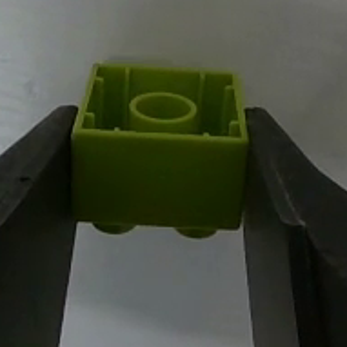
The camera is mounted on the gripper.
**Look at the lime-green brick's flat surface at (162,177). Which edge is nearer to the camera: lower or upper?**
upper

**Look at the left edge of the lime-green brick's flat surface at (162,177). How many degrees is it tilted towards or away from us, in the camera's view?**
3 deg away

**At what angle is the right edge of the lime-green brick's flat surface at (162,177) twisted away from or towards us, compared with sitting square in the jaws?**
0 deg

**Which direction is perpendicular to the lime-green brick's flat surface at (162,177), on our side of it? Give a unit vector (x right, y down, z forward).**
[-0.03, 0.52, -0.85]

